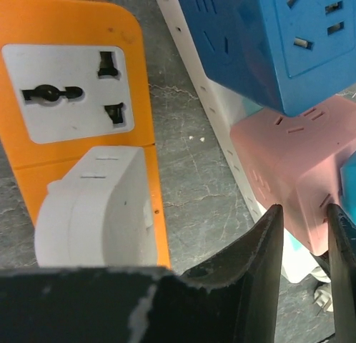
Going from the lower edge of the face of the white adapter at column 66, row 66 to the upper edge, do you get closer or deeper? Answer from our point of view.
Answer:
Closer
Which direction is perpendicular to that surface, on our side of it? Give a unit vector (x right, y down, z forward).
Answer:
(0.38, 0.42, -0.83)
